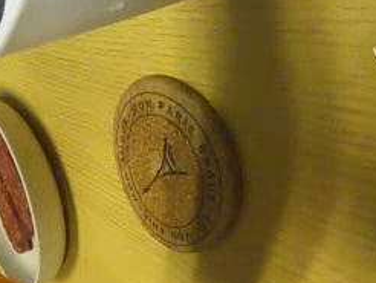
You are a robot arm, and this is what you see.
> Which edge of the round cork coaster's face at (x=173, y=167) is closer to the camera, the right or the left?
right
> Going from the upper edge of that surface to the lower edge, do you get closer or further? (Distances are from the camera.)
further
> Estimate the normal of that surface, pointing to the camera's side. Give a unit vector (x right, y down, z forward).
x=-0.73, y=0.30, z=-0.61
